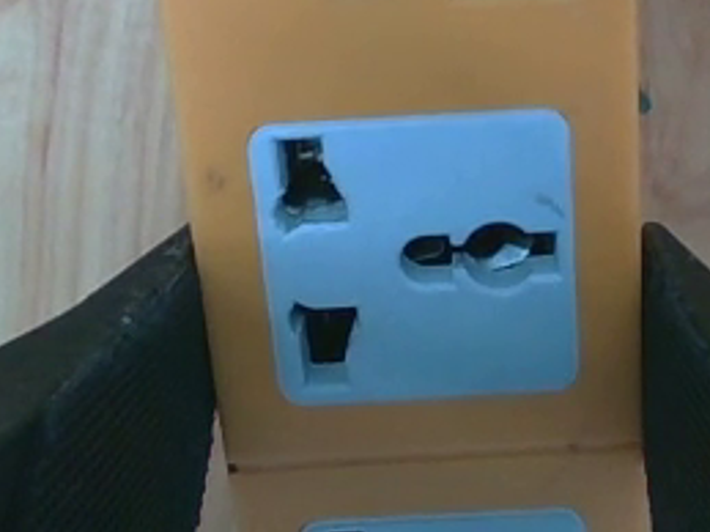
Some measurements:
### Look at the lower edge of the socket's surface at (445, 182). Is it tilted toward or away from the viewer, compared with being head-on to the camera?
Away.

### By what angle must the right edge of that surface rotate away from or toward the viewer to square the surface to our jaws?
Turn it toward the viewer by 1°.

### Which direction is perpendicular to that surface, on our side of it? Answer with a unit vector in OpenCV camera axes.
[-0.08, 0.43, -0.90]

